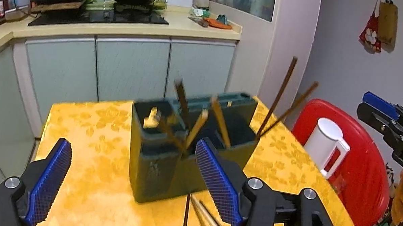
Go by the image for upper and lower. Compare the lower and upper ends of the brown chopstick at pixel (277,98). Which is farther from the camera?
lower

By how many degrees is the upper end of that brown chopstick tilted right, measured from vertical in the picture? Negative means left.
27

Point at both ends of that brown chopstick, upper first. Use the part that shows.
(296,56) and (255,138)

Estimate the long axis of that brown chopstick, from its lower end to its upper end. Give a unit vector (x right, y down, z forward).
[0.30, -0.78, -0.55]

